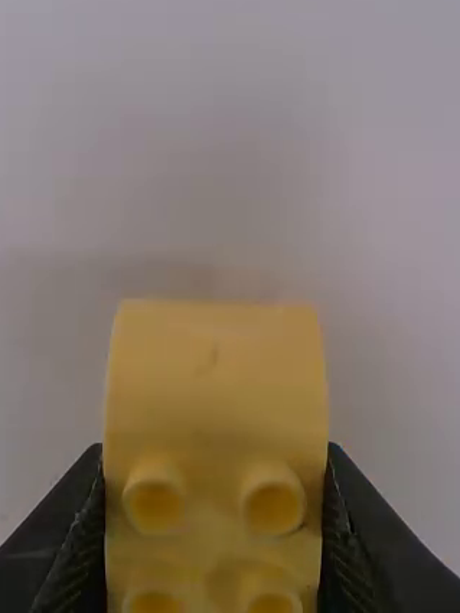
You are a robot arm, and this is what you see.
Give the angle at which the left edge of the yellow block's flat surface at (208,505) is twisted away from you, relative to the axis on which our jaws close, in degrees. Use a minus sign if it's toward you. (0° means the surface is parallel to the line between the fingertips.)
1

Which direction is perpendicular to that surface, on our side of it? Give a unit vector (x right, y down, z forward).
x=0.02, y=0.05, z=-1.00

